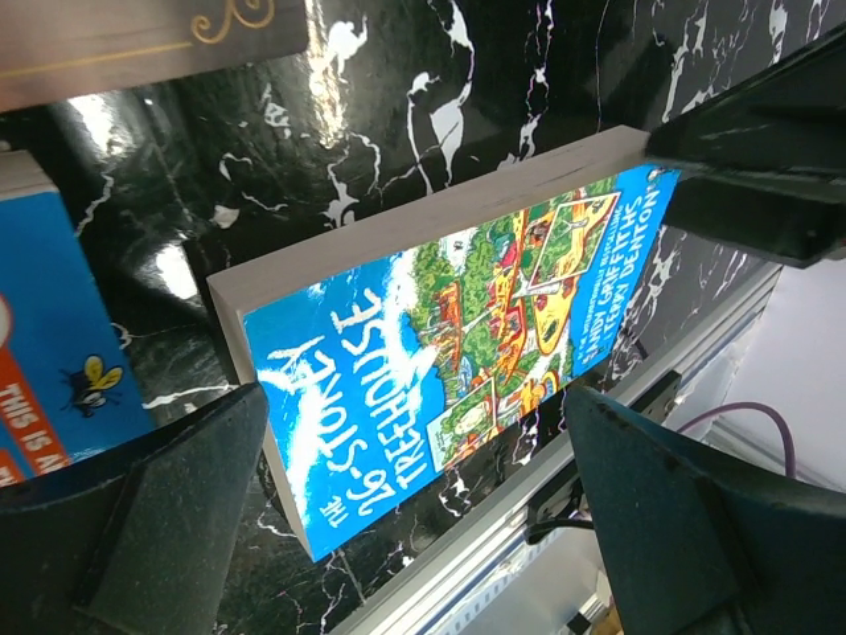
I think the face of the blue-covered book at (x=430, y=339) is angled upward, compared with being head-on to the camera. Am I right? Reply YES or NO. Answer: NO
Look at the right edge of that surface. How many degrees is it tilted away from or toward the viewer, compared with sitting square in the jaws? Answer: away by 38°
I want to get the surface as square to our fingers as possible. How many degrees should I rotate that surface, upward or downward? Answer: turn it down by 10°
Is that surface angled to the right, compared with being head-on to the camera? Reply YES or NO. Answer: YES
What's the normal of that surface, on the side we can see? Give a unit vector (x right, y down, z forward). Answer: (0.61, 0.50, -0.62)
